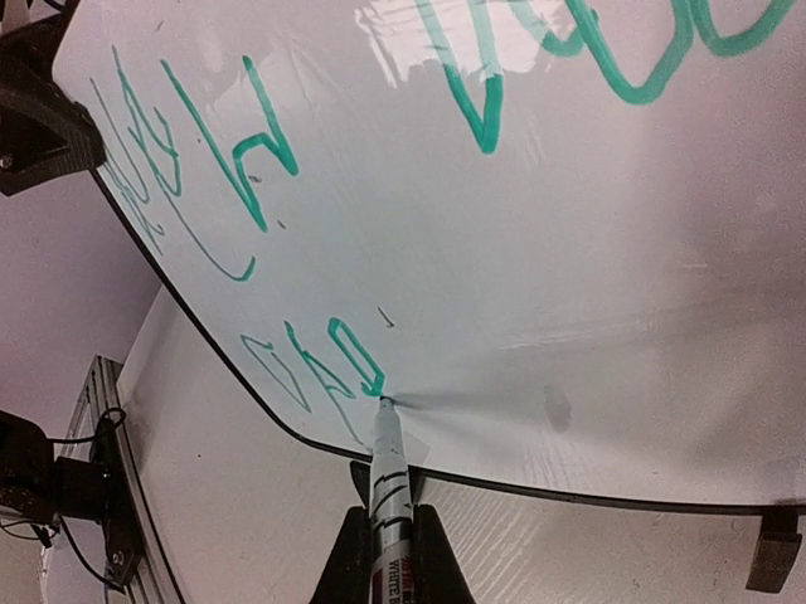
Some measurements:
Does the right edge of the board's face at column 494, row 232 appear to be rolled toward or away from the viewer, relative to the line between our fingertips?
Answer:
Toward the viewer.
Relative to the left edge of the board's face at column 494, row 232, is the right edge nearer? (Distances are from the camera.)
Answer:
Yep.
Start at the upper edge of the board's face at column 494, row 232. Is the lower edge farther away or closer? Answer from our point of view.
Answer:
Farther away.
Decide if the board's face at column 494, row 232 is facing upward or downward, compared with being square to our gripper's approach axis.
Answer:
Downward.
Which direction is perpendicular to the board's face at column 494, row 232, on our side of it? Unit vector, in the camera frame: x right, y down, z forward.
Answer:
(-0.43, 0.64, -0.63)
